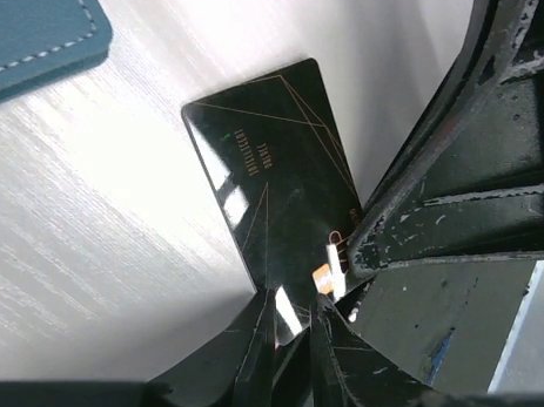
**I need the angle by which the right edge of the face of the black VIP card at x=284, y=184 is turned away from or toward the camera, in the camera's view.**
39 degrees away from the camera.

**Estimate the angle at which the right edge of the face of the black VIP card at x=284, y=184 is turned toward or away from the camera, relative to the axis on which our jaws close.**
41 degrees away from the camera.

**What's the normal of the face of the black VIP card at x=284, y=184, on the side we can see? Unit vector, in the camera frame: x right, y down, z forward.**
(0.61, -0.01, -0.79)

